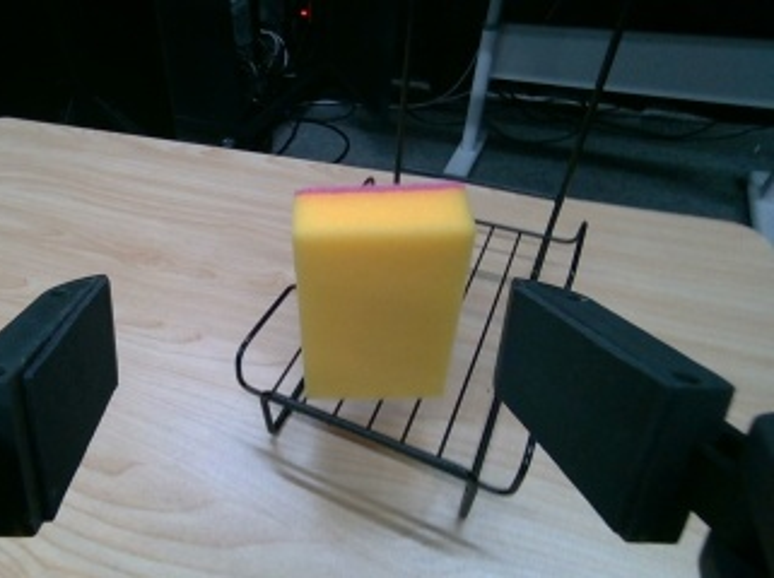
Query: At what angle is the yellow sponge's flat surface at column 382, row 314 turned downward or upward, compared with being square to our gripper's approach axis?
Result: Down by 25°
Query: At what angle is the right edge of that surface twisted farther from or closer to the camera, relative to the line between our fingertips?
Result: Closer by 4°
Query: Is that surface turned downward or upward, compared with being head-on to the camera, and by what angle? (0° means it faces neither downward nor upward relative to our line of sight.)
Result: Down by 45°
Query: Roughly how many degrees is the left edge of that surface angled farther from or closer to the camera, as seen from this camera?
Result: Closer by 8°
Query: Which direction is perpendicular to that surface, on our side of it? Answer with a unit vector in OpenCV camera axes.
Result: (0.10, 0.67, -0.73)
